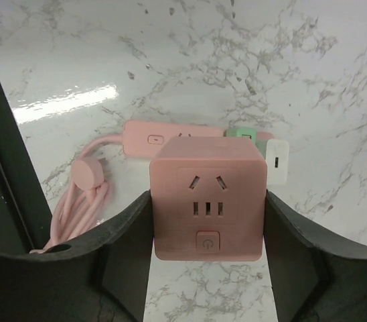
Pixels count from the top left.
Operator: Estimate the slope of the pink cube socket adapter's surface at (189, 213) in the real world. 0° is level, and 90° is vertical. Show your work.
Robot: Normal (right, down, forward): [-0.12, 0.08, -0.99]
Up: [0.21, 0.02, -0.98]
Result: 19 degrees.
